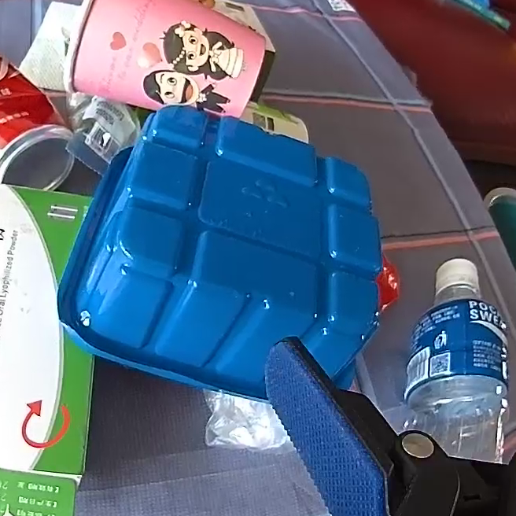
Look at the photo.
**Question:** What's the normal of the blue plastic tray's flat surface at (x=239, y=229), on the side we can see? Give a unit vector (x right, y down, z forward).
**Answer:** x=0.38, y=-0.53, z=-0.76

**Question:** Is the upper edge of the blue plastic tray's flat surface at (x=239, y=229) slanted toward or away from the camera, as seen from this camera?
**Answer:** Away.

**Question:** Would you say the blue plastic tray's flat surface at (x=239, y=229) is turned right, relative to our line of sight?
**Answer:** Yep.

